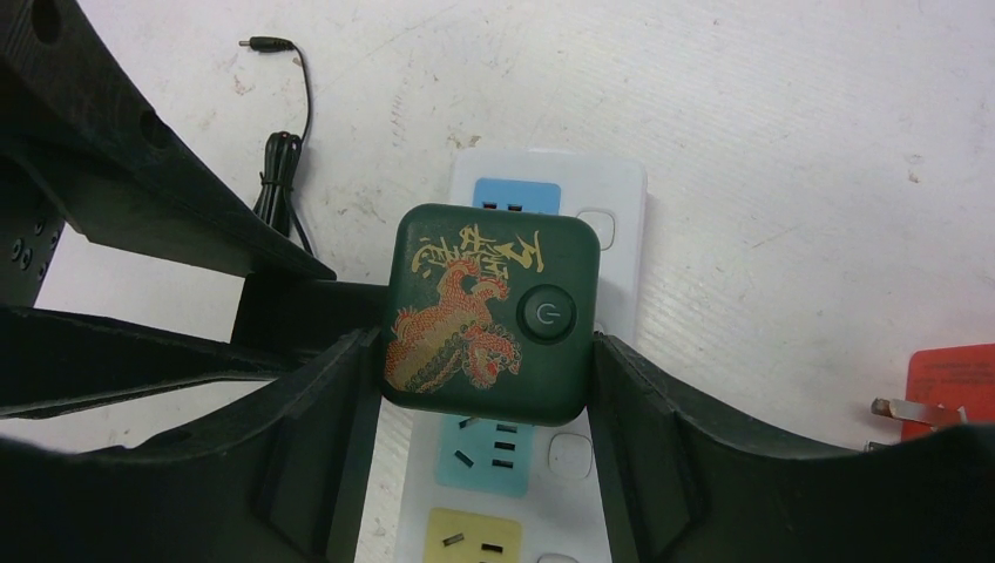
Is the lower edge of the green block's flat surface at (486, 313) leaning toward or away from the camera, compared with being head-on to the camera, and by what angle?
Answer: 4 degrees toward
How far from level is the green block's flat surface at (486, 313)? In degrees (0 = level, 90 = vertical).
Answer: 13 degrees
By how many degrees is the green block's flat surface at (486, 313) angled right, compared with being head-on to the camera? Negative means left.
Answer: -5
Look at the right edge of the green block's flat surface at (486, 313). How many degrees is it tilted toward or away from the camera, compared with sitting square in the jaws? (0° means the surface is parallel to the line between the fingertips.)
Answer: 5 degrees toward
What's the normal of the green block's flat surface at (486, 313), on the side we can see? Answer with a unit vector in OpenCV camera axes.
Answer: [-0.07, -0.14, -0.99]
